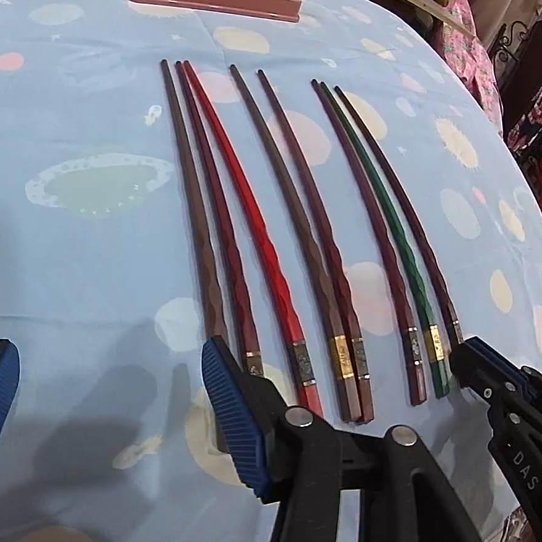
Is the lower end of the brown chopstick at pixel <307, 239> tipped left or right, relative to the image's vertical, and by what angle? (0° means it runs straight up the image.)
19° right
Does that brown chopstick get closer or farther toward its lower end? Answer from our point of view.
closer
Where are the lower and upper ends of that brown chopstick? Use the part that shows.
<353, 421> and <231, 65>
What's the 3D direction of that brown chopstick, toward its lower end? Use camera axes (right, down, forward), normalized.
[0.26, 0.89, -0.37]
